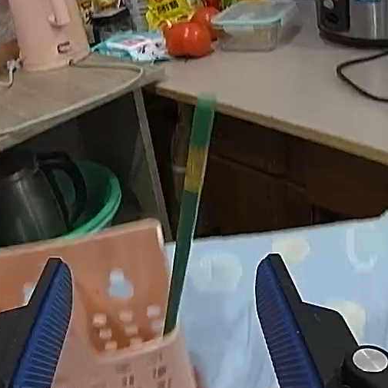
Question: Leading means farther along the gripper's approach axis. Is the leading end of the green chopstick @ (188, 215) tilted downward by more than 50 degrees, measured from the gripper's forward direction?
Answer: yep

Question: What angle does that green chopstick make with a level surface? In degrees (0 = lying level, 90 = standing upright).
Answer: 72 degrees

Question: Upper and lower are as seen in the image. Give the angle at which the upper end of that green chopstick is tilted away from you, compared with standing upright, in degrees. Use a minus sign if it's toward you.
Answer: -7

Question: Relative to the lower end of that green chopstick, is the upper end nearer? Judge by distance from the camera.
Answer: yep

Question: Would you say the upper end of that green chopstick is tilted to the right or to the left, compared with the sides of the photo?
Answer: right

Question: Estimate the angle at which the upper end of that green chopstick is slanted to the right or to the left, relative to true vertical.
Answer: right by 17 degrees

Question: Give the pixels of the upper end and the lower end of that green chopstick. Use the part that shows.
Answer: (206, 96) and (168, 333)

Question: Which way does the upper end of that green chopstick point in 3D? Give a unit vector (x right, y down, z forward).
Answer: x=0.12, y=-0.78, z=-0.62

